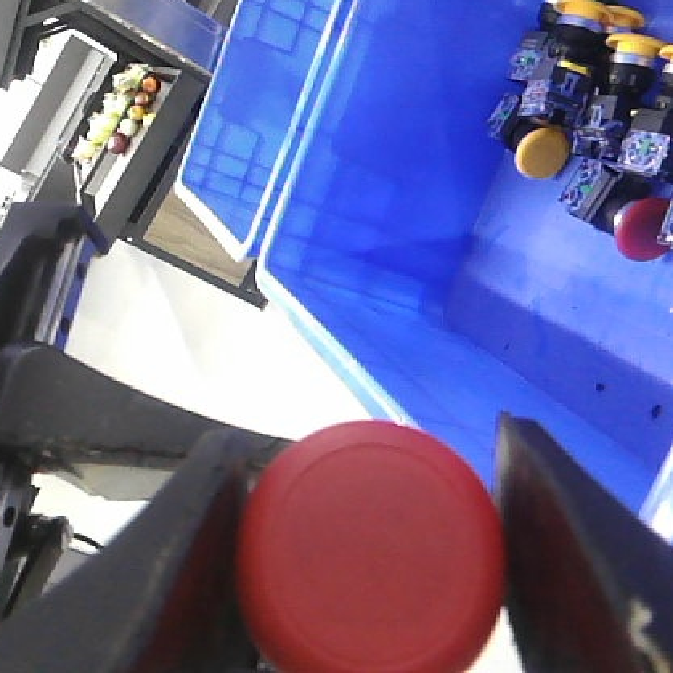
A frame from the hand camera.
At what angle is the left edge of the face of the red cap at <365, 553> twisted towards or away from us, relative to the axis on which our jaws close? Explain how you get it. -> Normal (right, down, forward): [0.05, -0.39, -0.92]
Line between the fingertips: [1.00, -0.02, -0.04]
Result: 6 degrees towards us
